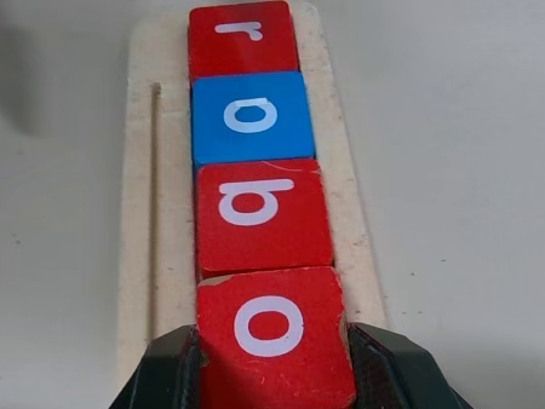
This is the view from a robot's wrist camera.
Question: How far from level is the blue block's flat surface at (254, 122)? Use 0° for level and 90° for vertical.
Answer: 1 deg.

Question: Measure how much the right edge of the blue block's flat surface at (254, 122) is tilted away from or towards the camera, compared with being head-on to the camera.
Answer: Towards by 3 deg.

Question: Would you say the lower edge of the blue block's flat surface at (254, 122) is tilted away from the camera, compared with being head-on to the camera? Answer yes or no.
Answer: No.

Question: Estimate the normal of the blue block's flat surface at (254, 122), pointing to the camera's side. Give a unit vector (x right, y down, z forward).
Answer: (-0.01, -0.58, -0.82)

